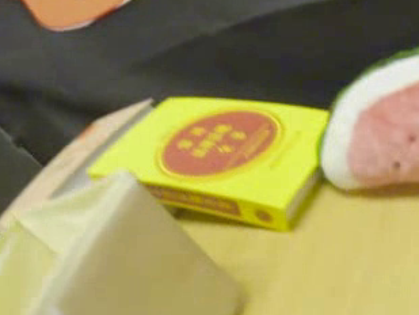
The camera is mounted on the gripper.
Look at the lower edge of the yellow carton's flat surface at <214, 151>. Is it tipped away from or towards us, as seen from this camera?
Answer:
towards us
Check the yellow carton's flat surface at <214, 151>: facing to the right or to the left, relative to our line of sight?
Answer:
to the left
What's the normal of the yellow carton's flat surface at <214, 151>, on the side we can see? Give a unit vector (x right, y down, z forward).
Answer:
[-0.27, -0.73, -0.63]
